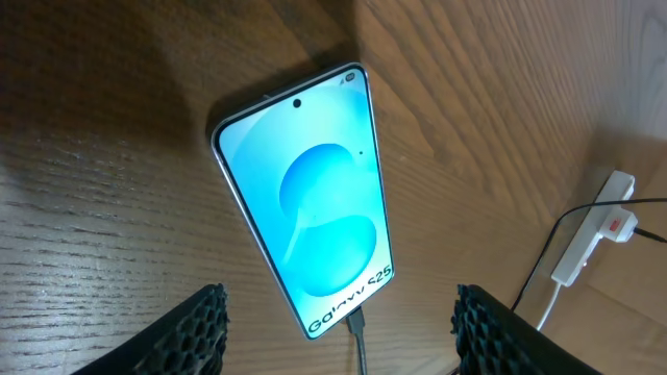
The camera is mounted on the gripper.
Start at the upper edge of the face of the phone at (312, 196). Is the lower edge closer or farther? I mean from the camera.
farther

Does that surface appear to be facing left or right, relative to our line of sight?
right

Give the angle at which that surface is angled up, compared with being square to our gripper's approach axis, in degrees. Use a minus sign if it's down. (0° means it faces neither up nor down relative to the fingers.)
-3

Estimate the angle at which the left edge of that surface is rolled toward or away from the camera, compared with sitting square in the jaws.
toward by 36°

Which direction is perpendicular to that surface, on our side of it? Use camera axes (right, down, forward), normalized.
(0.57, 0.40, -0.72)

